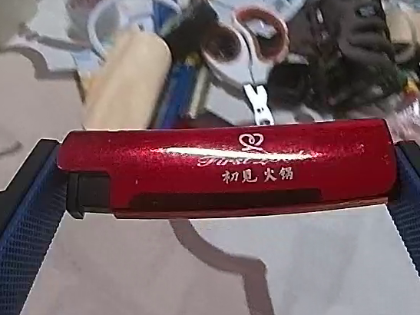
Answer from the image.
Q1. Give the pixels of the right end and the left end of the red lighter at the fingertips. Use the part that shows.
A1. <395, 157> and <57, 175>

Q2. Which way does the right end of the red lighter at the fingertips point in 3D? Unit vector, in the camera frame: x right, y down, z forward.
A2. x=1.00, y=-0.05, z=-0.02

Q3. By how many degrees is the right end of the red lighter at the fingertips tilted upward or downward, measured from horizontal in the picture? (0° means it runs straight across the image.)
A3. upward by 3 degrees

